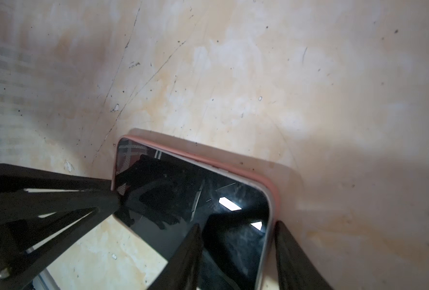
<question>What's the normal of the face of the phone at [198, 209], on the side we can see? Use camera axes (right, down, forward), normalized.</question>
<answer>(-0.55, 0.02, -0.83)</answer>
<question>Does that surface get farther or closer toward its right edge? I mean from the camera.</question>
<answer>Closer.</answer>
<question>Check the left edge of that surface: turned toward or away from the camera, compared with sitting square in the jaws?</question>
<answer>Away.</answer>
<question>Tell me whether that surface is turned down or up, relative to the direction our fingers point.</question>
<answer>Up.</answer>
